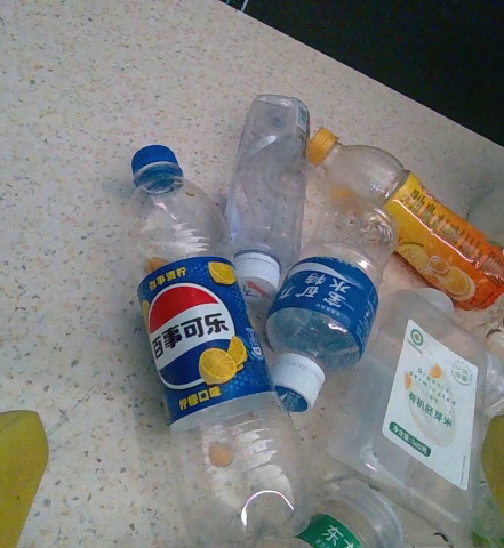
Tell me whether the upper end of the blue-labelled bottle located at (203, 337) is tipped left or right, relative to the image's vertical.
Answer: Left.
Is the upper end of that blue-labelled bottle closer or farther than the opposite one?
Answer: Farther.
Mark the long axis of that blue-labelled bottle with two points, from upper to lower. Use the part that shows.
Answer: (151, 145) and (260, 546)
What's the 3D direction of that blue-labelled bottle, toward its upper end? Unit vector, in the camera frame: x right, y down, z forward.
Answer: [-0.29, -0.87, 0.40]
